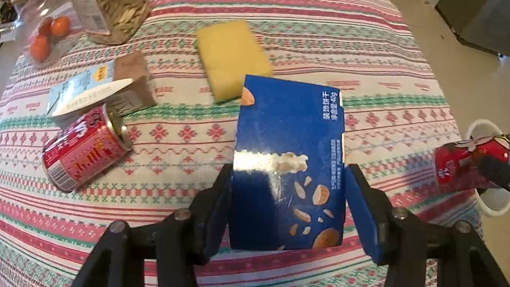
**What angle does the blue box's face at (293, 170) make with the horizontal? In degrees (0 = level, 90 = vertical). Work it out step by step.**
Normal (right, down, forward): x=0.05, y=-0.19, z=-0.98
Up: x=0.07, y=-0.35, z=-0.93
Result: 10 deg

